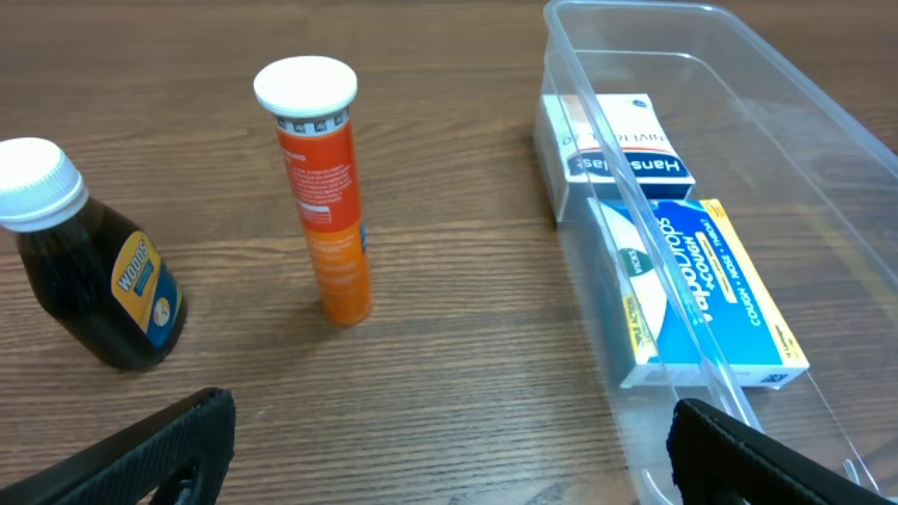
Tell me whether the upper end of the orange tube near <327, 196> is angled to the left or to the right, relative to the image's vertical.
left
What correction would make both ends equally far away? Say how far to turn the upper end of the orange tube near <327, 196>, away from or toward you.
turn it 46 deg away from me
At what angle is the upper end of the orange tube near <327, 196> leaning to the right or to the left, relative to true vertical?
0 deg
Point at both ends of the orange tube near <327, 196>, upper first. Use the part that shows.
<297, 57> and <354, 323>
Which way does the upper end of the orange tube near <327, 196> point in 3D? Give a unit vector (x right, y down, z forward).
x=0.04, y=-0.65, z=-0.76
